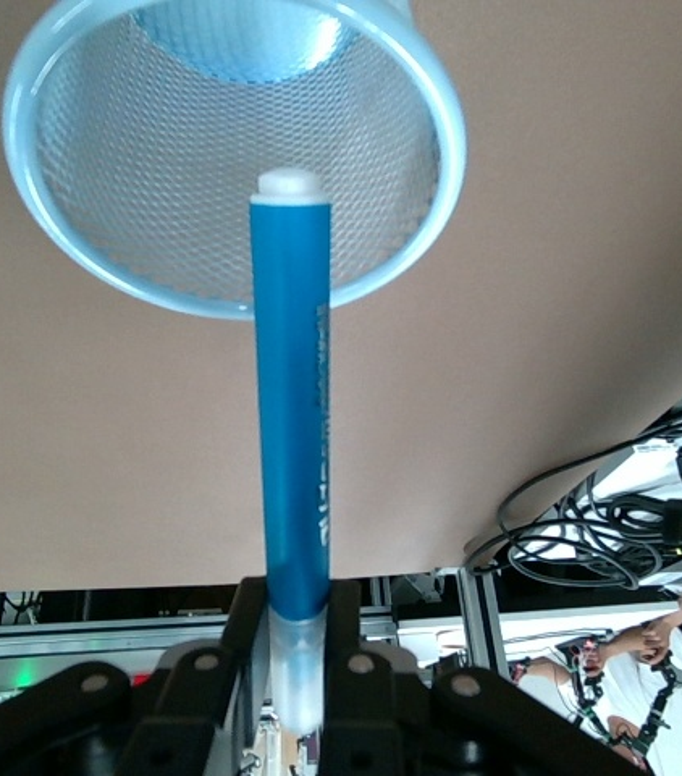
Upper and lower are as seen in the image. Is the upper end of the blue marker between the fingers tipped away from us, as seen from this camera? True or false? False.
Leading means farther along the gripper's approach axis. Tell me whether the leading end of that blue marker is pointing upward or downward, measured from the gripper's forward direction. Down.
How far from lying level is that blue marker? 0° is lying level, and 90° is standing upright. 35°.
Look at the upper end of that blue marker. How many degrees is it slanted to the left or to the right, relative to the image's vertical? 1° left.
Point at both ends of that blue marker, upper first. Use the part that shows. [288, 170] and [299, 734]
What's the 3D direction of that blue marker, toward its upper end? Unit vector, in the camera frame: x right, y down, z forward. (0.01, -0.91, -0.42)
